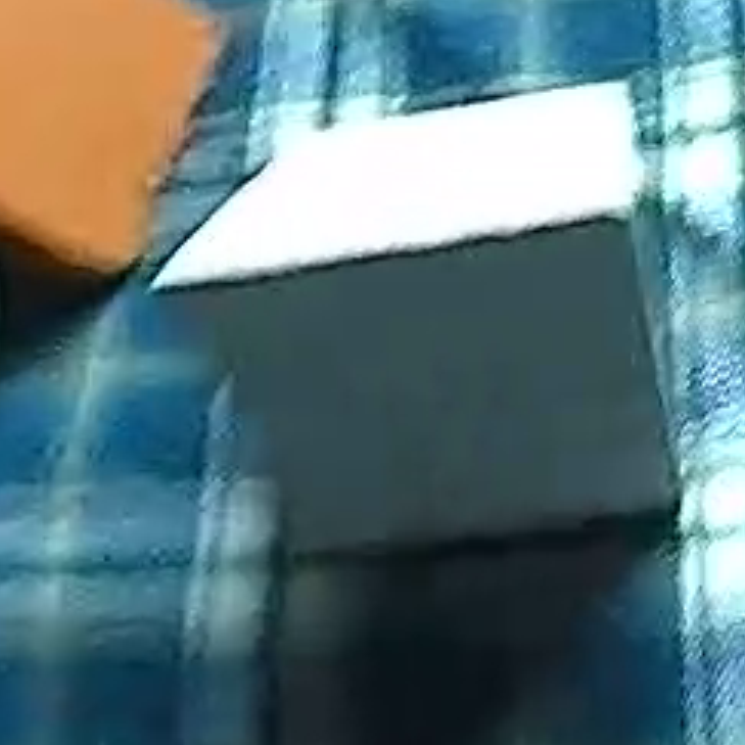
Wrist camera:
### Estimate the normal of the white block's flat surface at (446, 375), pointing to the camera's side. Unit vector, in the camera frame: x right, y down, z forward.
(0.05, 0.84, -0.54)

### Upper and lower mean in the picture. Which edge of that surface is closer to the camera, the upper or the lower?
the upper edge

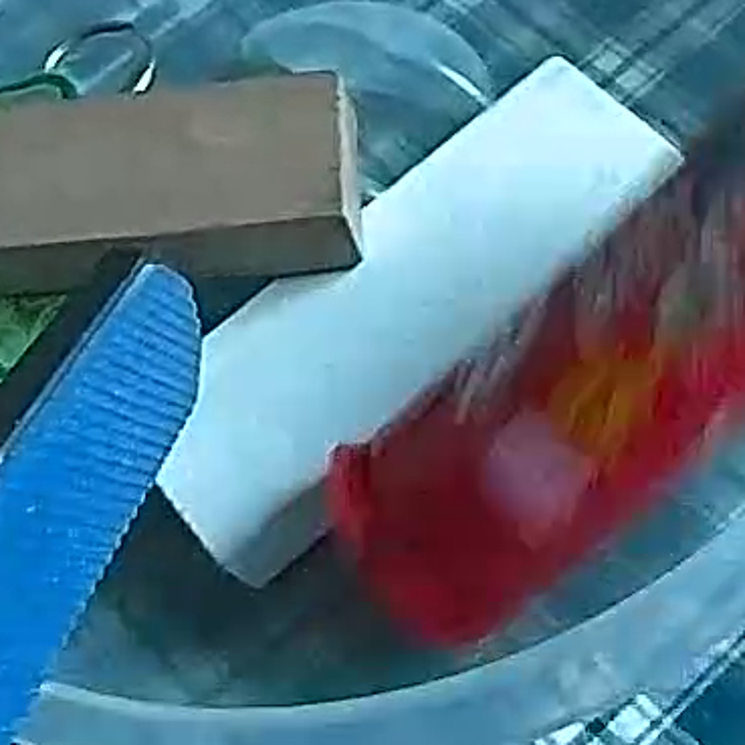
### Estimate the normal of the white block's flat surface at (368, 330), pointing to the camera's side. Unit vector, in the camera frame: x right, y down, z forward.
(-0.24, -0.36, -0.90)

